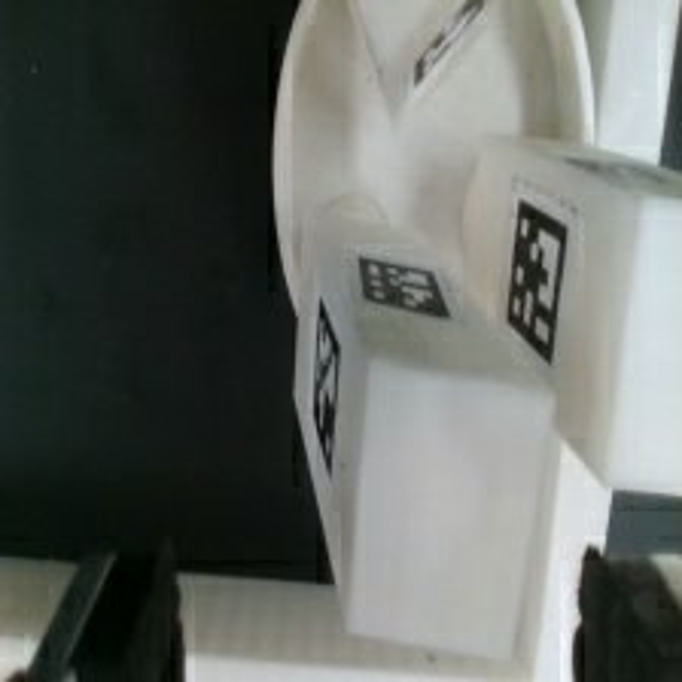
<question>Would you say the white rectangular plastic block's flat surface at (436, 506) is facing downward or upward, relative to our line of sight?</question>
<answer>down</answer>
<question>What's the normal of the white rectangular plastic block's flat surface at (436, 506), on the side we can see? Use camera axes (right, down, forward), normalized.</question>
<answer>[0.01, 0.35, -0.94]</answer>
